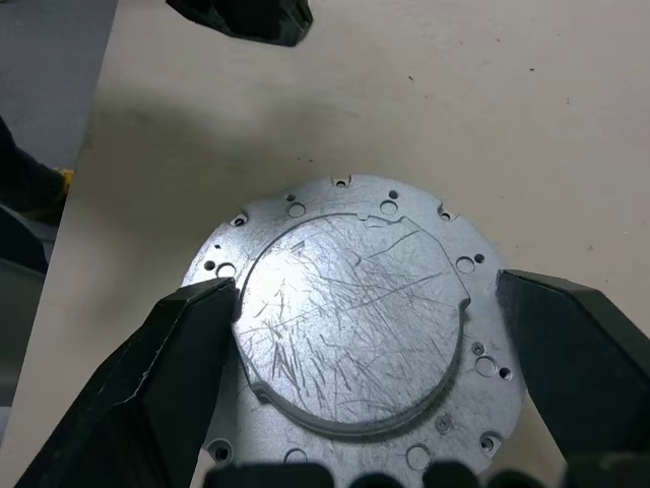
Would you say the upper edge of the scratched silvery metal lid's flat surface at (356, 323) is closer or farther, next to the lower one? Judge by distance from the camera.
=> Farther.
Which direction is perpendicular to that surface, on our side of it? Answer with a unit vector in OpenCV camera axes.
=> [-0.03, -0.52, -0.85]
